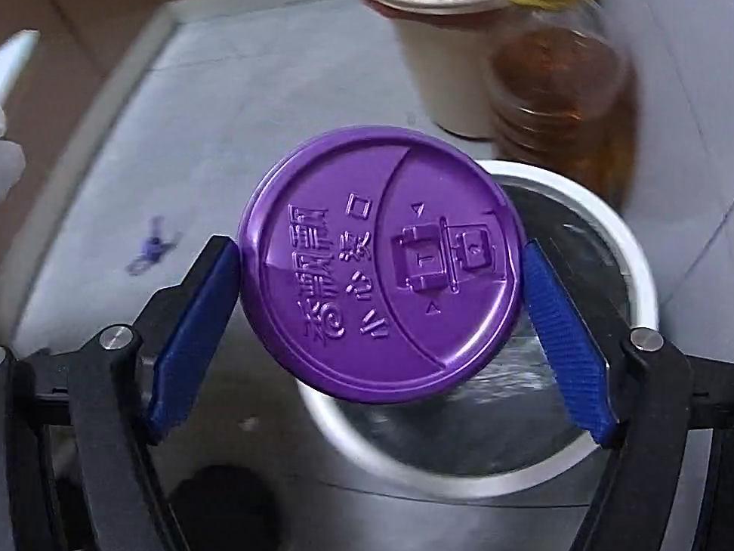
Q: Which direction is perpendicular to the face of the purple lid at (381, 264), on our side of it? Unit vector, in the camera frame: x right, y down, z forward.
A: x=0.08, y=-0.07, z=-0.99
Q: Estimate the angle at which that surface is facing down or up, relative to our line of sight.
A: up by 5°
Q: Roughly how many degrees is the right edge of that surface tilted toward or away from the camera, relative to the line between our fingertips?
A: away by 6°
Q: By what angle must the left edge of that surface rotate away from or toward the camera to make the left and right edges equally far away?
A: turn it away from the camera by 6°
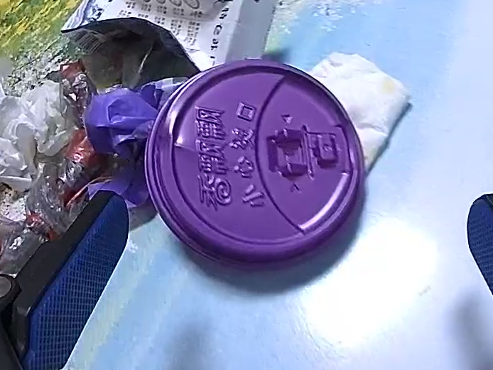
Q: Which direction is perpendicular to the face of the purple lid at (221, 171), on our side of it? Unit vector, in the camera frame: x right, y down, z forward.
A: x=0.13, y=-0.18, z=-0.98
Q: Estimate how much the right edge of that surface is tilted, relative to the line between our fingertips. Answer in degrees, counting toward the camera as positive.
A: -14
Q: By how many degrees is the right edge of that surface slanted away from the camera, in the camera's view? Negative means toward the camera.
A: 5
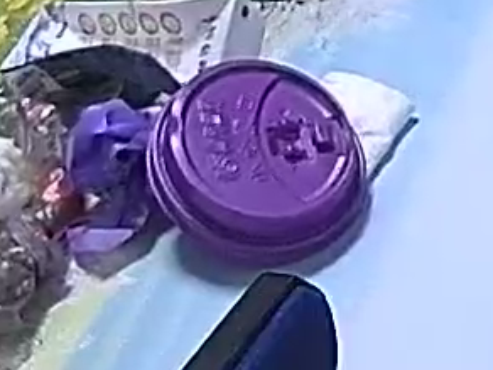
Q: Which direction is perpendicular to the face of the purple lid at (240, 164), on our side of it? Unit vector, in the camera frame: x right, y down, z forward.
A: x=0.16, y=-0.57, z=-0.81
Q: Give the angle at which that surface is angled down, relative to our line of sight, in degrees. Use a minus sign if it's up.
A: -36
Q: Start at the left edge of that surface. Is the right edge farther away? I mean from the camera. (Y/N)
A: Y
